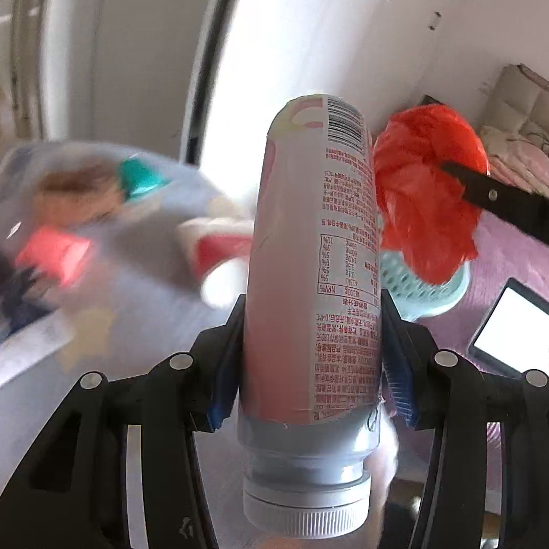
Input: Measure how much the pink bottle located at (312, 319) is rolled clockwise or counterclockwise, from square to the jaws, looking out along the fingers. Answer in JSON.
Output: {"direction": "none", "degrees": 0}
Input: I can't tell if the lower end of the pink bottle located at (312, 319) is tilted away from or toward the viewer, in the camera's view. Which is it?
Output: toward
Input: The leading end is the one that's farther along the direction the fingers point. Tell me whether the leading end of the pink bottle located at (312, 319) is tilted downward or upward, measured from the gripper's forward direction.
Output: up
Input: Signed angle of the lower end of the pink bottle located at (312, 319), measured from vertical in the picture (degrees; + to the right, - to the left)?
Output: 0
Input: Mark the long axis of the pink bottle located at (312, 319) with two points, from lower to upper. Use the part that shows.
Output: (311, 539) and (314, 94)
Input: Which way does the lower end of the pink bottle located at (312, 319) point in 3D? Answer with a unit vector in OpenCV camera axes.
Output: [-0.05, 0.95, -0.29]
